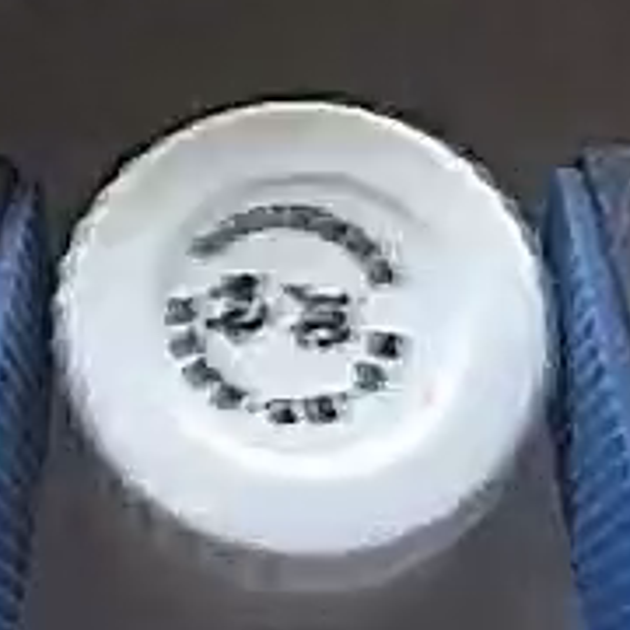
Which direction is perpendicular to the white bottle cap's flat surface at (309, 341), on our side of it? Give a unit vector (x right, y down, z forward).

x=0.15, y=-0.34, z=-0.93

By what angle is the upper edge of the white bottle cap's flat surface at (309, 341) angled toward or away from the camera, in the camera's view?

20 degrees away

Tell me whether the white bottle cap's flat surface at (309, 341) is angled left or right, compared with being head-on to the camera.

right

